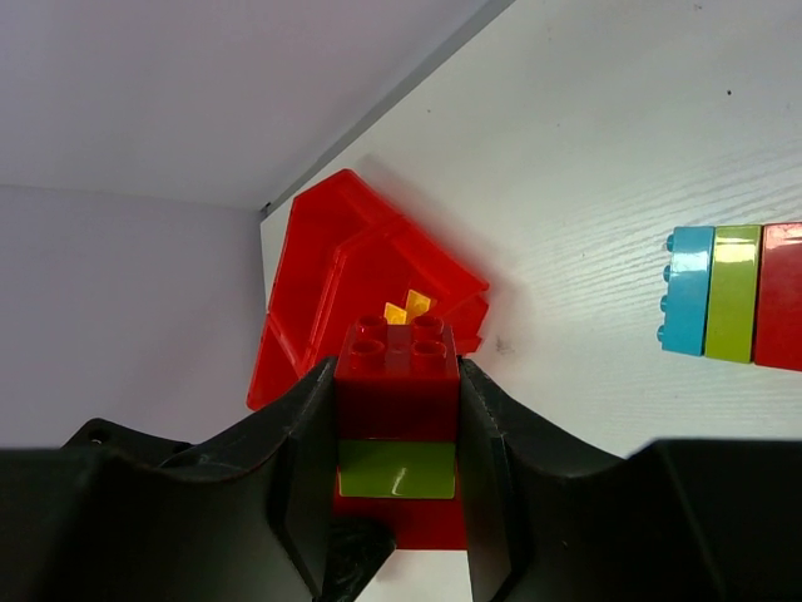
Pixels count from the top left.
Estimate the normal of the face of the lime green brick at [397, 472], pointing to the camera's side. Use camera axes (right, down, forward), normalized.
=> (-0.03, 0.36, -0.93)
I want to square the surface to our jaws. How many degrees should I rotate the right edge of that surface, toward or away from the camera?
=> turn it away from the camera by 1 degree
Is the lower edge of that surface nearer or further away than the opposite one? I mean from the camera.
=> further away
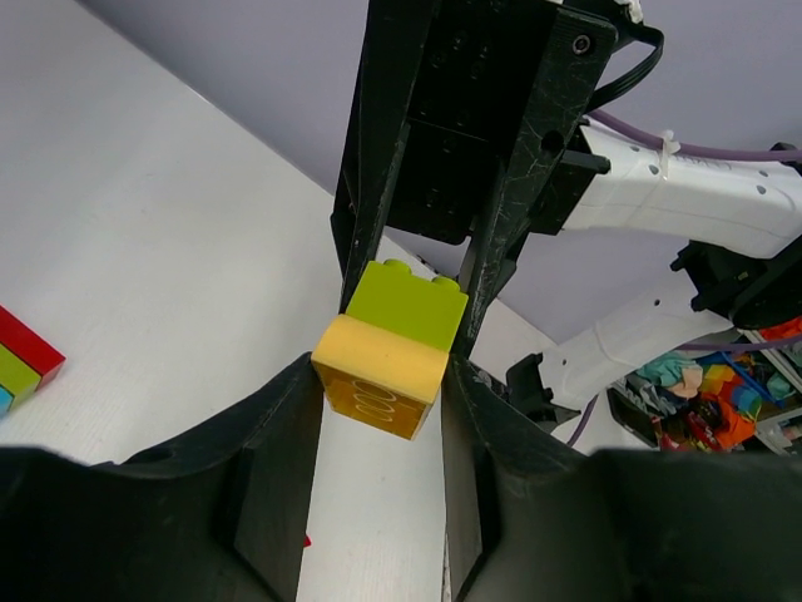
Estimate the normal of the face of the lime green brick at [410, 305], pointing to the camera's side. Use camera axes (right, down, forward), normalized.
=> (0.05, -0.42, -0.91)
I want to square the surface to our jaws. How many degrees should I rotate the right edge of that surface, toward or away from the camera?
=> turn it toward the camera by 3 degrees
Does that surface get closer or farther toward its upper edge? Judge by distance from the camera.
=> farther
